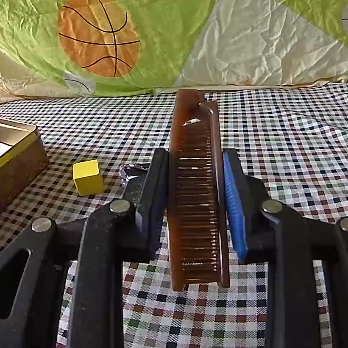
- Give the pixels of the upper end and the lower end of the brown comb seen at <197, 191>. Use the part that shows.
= <195, 89> and <200, 290>
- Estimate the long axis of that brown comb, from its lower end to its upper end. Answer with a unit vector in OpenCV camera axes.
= (0.02, -0.94, 0.34)
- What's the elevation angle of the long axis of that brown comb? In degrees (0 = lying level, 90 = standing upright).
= 31°
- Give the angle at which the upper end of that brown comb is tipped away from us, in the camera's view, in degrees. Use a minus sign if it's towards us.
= 19
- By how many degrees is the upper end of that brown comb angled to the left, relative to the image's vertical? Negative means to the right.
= 1
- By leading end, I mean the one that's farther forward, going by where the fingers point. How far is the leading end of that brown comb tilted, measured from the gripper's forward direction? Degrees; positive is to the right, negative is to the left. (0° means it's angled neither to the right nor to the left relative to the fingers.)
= -1
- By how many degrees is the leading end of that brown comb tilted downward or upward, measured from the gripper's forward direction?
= upward by 37°
